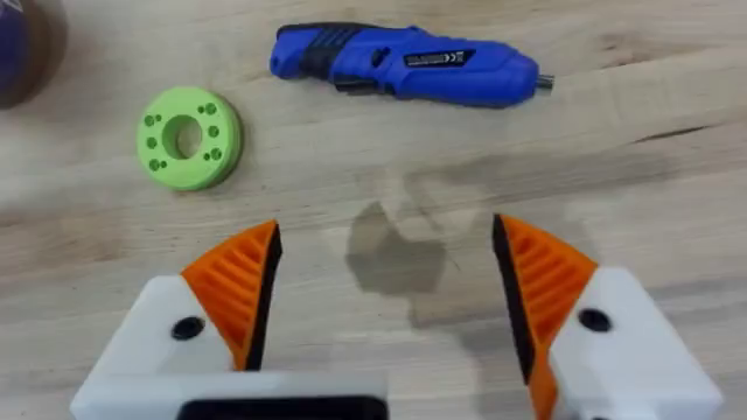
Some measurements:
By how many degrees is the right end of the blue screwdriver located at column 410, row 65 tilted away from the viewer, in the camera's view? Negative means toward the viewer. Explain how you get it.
Ends: right column 553, row 85; left column 270, row 46
Axis, left to right (right, down, forward): x=0.95, y=0.21, z=-0.22
Result: -13
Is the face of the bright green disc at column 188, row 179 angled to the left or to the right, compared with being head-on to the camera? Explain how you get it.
Normal (right, down, forward): x=-0.17, y=-0.01, z=-0.99
Result: left
